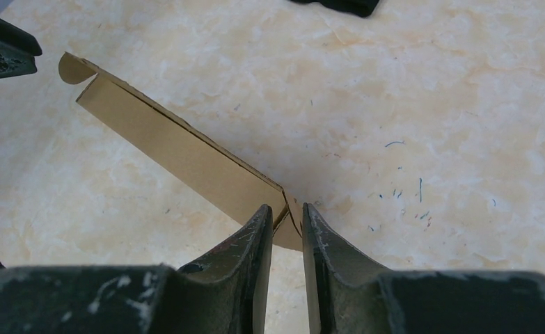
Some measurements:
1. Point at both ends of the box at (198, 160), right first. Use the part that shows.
(310, 235) and (56, 63)
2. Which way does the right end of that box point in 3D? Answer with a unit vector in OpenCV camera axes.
(0.78, 0.48, -0.39)
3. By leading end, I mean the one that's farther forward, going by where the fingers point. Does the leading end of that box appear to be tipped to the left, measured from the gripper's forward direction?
Yes
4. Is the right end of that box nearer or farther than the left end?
Nearer
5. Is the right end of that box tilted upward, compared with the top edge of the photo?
No
